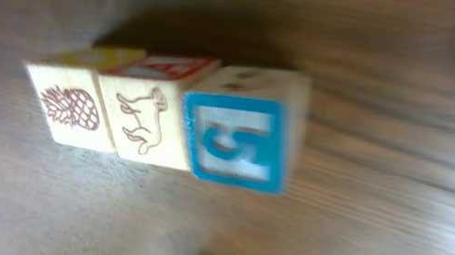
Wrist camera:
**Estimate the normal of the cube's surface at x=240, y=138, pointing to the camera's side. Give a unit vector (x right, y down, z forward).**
x=-0.38, y=0.41, z=-0.83

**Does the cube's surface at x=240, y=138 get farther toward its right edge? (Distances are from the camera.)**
No.

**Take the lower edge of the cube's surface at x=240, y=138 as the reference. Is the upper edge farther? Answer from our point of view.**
No.

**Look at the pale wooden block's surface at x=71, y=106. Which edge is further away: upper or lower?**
The lower edge.

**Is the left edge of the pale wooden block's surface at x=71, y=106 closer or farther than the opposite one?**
Farther.

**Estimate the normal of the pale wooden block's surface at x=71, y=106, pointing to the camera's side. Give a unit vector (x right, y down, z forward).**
x=-0.37, y=0.40, z=-0.84

